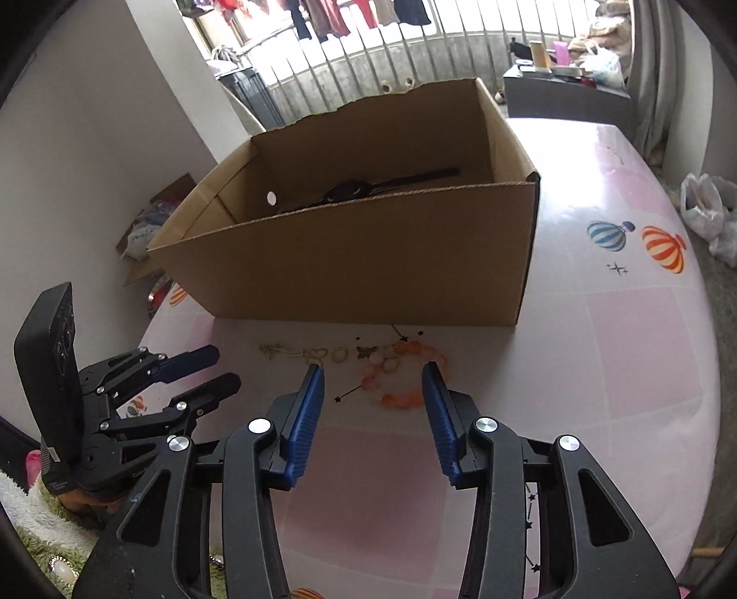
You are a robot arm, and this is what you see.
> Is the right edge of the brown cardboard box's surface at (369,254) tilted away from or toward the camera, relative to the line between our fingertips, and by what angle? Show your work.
Normal (right, down, forward): (-0.20, 0.85, -0.50)
Line between the fingertips: (1.00, 0.00, -0.03)
Result: Toward by 10 deg.
